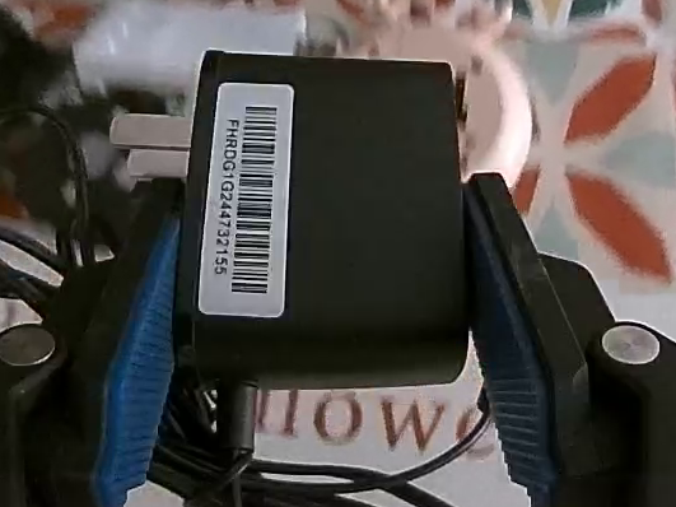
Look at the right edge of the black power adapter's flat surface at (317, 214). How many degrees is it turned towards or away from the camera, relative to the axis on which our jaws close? away from the camera by 2 degrees
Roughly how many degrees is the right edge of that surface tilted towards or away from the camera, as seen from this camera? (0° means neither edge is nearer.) away from the camera by 2 degrees
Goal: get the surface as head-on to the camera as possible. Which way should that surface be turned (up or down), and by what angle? turn it down by 23 degrees
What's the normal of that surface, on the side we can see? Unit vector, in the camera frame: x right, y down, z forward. x=0.05, y=-0.34, z=-0.94
